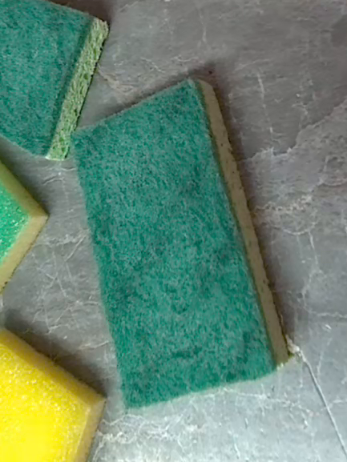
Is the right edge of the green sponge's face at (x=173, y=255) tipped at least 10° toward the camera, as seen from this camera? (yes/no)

yes

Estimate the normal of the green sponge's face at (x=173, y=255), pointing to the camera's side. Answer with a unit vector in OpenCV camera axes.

[-0.48, 0.01, -0.88]

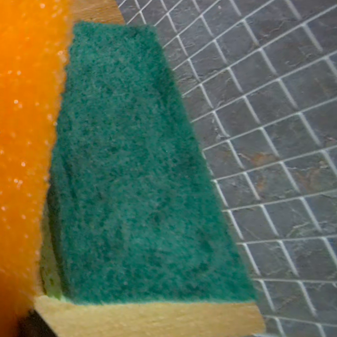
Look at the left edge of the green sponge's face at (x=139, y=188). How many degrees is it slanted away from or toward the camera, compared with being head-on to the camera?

toward the camera by 39°

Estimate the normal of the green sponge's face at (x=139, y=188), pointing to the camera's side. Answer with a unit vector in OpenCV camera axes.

[0.65, -0.32, -0.69]

